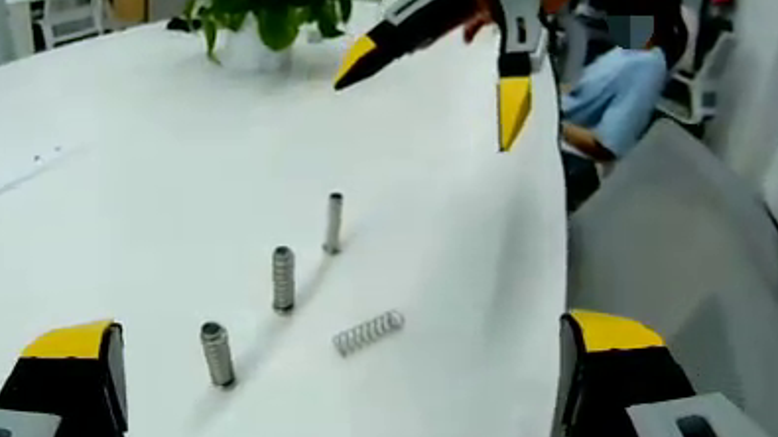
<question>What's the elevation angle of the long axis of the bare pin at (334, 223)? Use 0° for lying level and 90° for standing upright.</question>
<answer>89 degrees</answer>
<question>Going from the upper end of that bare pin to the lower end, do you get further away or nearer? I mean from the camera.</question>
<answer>Further away</answer>
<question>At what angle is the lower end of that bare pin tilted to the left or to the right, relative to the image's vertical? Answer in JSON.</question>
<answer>{"direction": "left", "degrees": 5}</answer>
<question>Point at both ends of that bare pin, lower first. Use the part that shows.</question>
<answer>(331, 254) and (337, 192)</answer>
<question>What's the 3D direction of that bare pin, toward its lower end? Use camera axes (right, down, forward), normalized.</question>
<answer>(-0.14, 0.78, 0.60)</answer>
